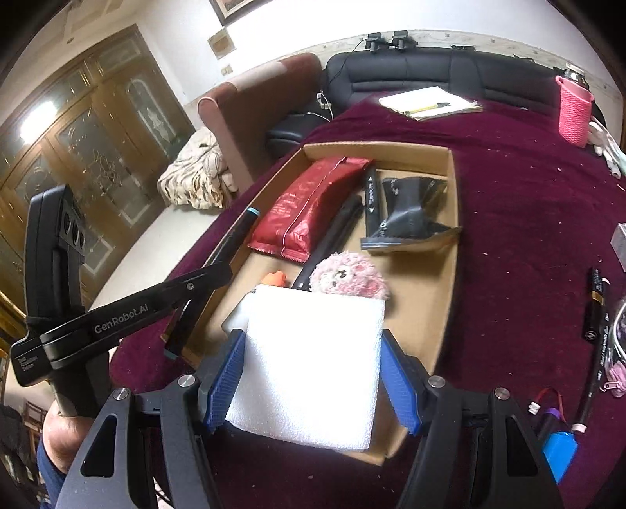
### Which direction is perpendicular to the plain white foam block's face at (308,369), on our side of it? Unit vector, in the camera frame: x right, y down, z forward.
[-0.13, -0.53, -0.84]

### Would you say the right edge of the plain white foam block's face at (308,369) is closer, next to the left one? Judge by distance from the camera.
Yes

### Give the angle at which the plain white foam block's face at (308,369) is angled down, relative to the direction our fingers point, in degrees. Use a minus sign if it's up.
-44

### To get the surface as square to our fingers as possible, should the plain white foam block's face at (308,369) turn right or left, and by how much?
Turn it 12° right

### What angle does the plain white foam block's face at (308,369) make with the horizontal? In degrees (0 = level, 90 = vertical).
12°

